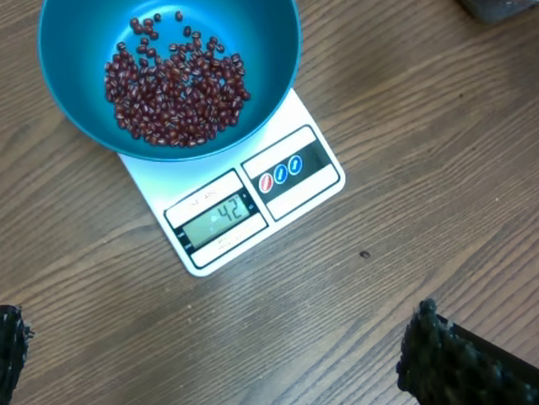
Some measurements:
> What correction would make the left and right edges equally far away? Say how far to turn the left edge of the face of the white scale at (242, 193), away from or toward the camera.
turn it 10 deg away from the camera
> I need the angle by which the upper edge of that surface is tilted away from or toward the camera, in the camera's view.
2 deg away from the camera
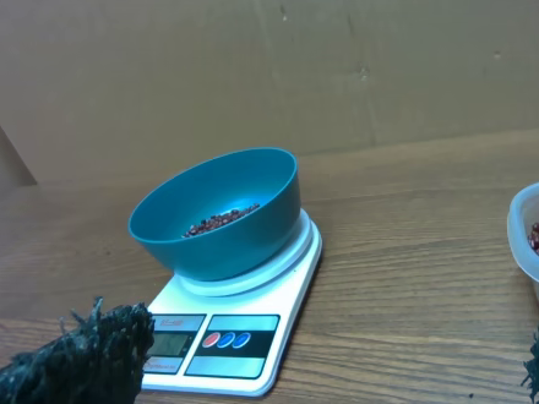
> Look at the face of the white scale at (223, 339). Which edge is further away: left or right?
the left edge
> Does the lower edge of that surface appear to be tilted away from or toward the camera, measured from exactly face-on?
toward the camera
